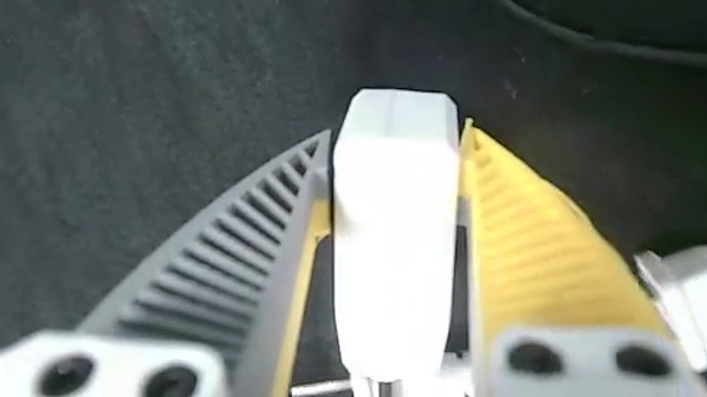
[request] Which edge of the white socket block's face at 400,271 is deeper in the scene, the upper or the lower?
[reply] lower
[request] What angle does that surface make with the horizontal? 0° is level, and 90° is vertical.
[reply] 6 degrees
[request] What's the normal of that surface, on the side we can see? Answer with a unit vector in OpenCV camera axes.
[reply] [-0.05, 0.60, -0.80]
